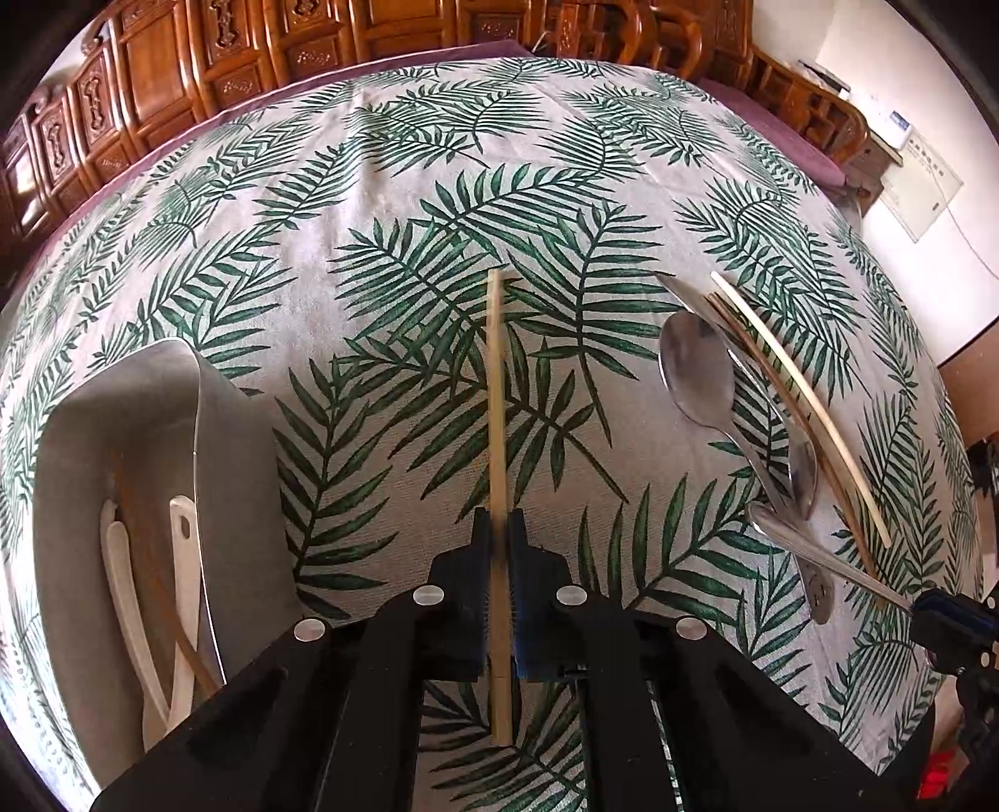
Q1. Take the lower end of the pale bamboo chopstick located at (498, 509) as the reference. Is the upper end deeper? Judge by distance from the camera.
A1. yes

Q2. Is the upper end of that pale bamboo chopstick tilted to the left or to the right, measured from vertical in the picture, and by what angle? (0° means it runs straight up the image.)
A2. left by 1°

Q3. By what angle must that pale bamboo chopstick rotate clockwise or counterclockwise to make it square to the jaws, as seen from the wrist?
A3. turn it CW by 2°

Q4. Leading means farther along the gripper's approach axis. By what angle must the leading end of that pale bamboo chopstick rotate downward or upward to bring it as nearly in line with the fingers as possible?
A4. turn it down by 54°

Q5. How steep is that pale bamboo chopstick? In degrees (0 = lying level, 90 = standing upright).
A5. 0°

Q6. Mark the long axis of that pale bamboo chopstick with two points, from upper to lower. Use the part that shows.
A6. (493, 268) and (503, 746)

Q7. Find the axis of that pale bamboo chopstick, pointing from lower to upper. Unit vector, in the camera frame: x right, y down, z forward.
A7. [-0.02, -0.91, 0.41]

